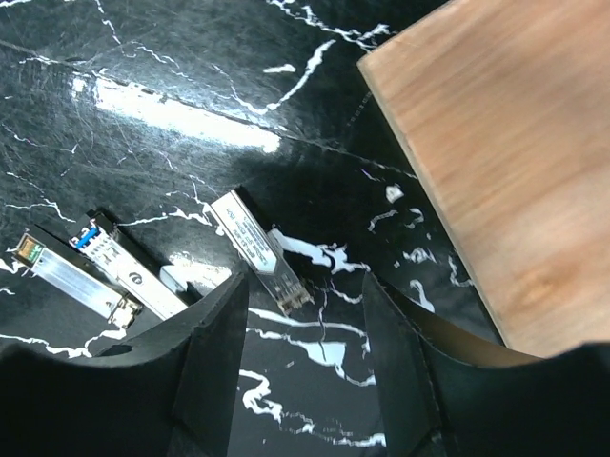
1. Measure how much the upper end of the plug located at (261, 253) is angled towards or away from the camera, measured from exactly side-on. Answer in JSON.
{"direction": "towards", "degrees": 10}
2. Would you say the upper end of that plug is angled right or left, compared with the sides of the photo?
left
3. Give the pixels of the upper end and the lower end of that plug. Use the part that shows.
(220, 197) and (301, 308)
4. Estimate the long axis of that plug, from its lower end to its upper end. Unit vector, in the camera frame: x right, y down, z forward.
[-0.56, -0.81, -0.17]
